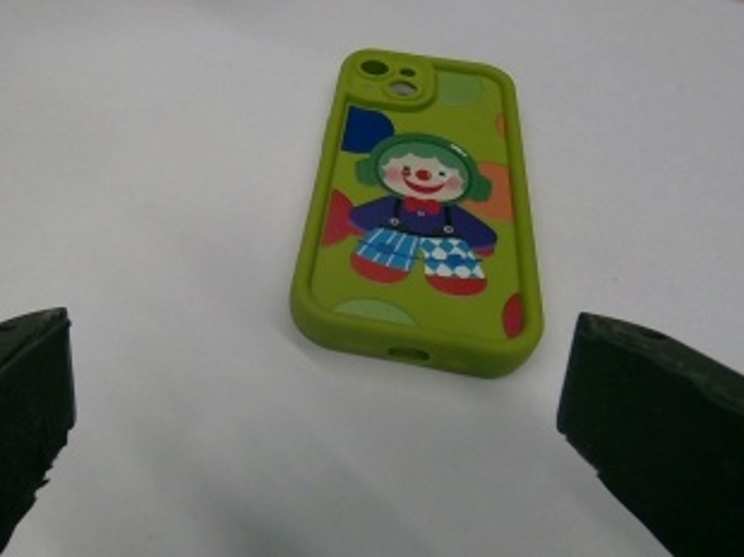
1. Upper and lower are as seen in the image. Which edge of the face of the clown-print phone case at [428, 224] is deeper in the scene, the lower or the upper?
upper
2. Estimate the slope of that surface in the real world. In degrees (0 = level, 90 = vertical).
1°
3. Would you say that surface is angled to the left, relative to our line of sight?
no
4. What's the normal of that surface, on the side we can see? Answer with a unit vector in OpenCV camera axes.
[0.17, -0.60, -0.78]
